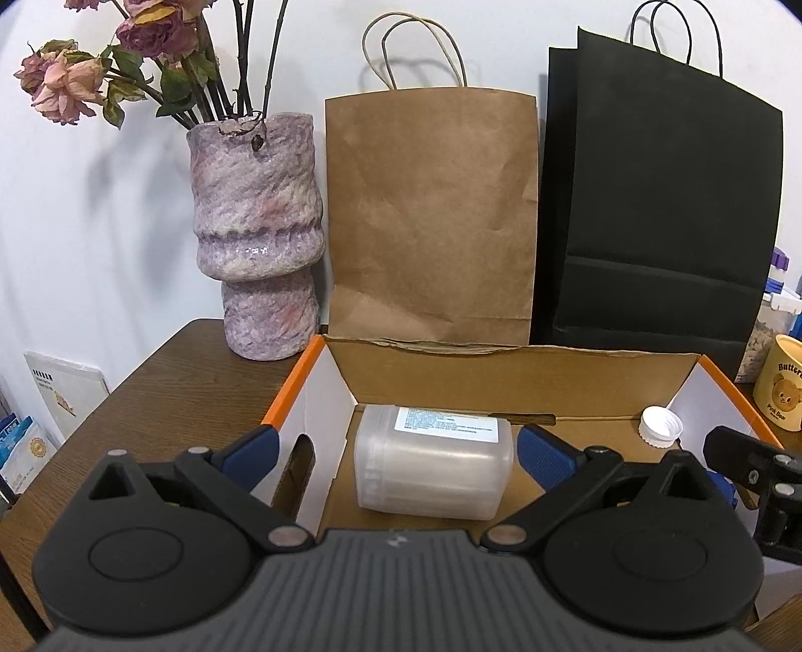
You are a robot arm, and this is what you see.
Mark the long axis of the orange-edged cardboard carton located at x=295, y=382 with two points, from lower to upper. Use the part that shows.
x=269, y=429 and x=321, y=335
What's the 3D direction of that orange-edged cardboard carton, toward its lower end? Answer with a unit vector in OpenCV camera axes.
(-0.10, 0.46, -0.88)
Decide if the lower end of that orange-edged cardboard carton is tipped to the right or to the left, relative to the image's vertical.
Left
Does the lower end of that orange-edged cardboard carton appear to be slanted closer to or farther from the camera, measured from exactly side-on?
Closer
